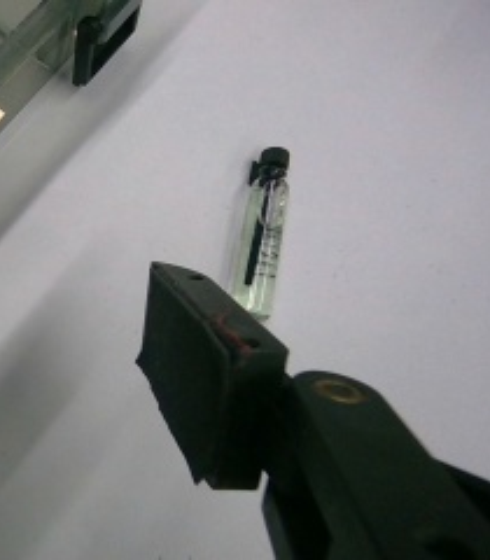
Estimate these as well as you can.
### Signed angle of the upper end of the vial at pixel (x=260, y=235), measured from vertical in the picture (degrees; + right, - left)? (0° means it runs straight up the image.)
8

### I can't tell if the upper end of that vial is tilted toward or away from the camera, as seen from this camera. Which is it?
Away.

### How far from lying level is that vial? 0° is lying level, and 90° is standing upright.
4 degrees.

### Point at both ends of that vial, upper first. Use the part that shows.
(x=272, y=148) and (x=248, y=318)

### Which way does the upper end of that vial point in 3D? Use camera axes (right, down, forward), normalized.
[0.13, -0.96, 0.27]

